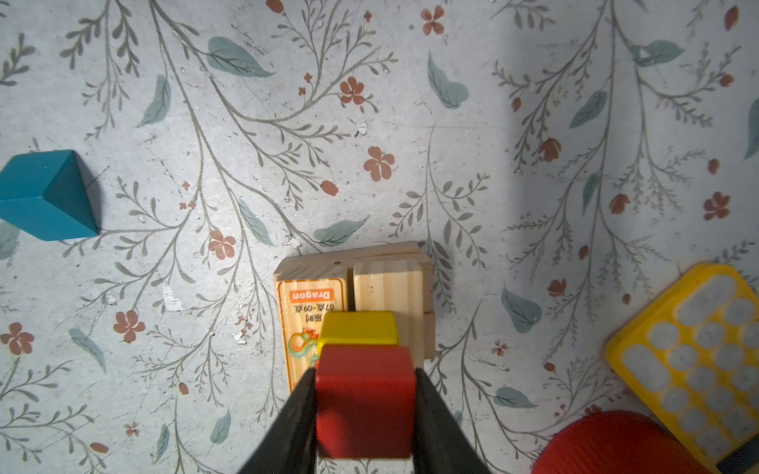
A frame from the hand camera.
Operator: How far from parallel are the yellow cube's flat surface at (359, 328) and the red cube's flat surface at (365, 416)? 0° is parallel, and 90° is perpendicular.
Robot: 85°
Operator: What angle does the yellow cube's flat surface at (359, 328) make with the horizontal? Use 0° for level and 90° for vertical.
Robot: 86°
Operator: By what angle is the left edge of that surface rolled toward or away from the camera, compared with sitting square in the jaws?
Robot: 0°
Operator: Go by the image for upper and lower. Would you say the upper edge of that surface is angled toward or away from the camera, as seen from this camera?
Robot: away from the camera
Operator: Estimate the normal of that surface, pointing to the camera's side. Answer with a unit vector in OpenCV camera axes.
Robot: (0.01, -0.95, -0.31)
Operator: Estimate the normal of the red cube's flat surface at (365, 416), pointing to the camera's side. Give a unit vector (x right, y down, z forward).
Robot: (0.03, 0.22, -0.97)
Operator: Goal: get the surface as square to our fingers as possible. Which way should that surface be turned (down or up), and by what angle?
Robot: turn it down by 15°
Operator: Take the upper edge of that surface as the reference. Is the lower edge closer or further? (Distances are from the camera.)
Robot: further
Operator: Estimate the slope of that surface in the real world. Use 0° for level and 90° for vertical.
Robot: 4°
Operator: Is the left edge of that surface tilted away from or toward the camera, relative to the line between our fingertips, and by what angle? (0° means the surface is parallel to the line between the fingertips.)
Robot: away from the camera by 2°
